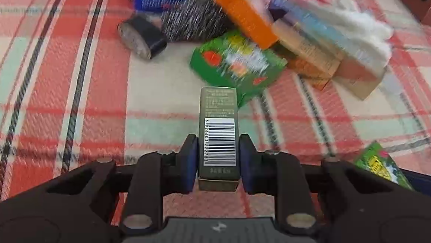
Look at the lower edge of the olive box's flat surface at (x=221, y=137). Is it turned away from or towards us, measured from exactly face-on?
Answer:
Towards
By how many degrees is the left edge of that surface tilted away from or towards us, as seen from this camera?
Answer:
Towards by 2°
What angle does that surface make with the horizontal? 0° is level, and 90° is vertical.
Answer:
11°
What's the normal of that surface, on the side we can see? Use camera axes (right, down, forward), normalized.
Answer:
(0.02, -0.53, -0.85)
